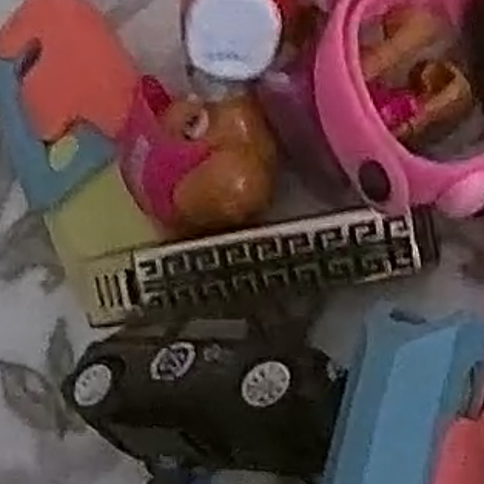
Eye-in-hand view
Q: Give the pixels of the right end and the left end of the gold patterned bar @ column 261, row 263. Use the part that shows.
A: column 437, row 233 and column 86, row 292
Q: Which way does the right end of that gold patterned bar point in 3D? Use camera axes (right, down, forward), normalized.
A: x=0.90, y=-0.16, z=-0.42
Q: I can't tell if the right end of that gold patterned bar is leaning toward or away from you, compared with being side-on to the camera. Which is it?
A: toward me
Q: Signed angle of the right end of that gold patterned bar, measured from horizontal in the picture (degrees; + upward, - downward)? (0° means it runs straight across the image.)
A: 10
